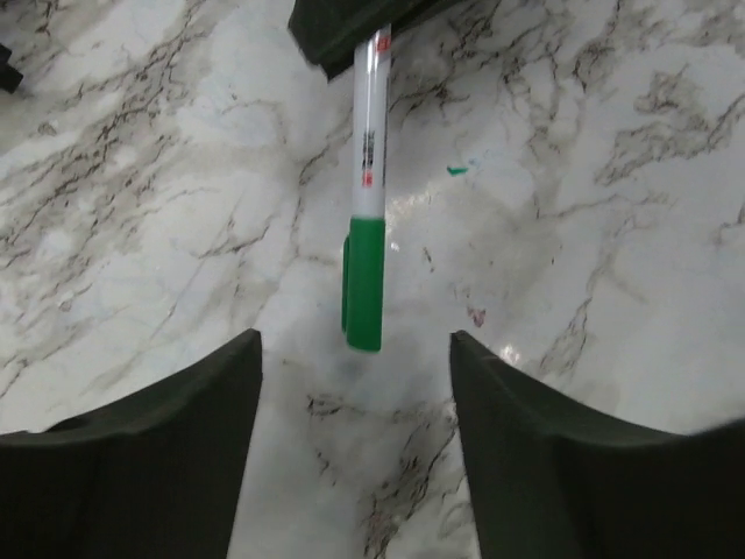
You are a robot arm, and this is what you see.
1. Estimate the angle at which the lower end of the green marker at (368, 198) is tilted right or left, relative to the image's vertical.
left by 1°
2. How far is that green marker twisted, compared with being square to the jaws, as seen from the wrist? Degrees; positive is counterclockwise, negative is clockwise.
-2
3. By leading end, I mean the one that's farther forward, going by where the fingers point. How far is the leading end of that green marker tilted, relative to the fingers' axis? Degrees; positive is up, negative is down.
48
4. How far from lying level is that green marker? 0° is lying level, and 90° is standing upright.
17°
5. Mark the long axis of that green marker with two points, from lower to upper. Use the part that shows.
(364, 352) and (372, 25)
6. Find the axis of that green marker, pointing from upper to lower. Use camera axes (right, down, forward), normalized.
(-0.03, 0.99, 0.14)
